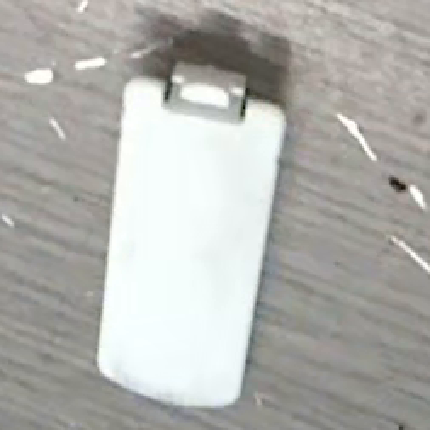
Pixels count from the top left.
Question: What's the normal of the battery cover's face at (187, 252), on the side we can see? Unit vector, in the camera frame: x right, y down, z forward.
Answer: [-0.12, 0.66, -0.74]

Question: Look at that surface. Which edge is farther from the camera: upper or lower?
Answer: The lower edge

